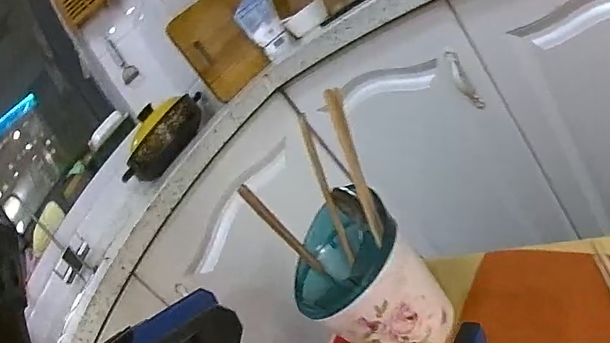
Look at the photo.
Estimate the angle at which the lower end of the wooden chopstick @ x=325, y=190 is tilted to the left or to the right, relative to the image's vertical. right by 20 degrees
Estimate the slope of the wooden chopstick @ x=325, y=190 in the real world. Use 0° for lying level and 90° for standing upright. 61 degrees
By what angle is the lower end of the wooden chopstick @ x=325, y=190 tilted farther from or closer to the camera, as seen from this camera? closer by 1 degree
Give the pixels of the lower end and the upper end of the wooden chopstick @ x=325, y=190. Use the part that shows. x=354, y=263 and x=300, y=115
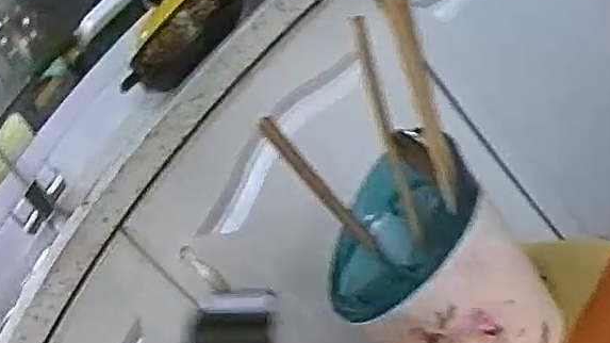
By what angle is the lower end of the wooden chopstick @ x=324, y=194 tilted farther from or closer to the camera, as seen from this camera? 0 degrees
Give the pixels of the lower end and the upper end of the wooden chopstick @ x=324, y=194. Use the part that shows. x=391, y=267 and x=260, y=118
